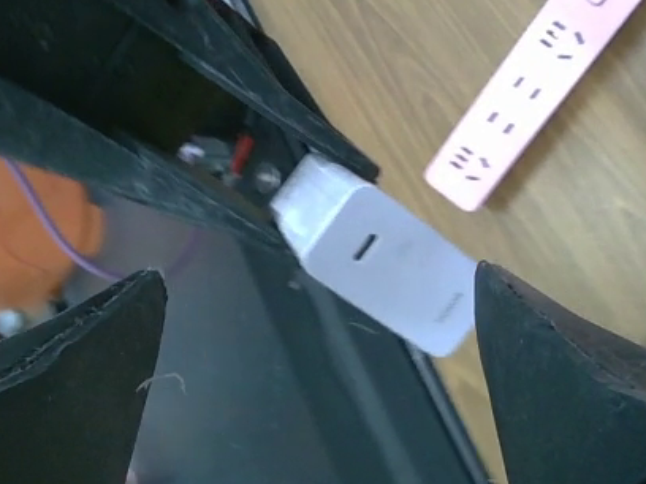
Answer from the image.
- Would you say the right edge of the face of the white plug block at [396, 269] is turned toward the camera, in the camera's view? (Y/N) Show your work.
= Normal (right, down, forward): (0.17, 0.22, -0.96)
Result: N
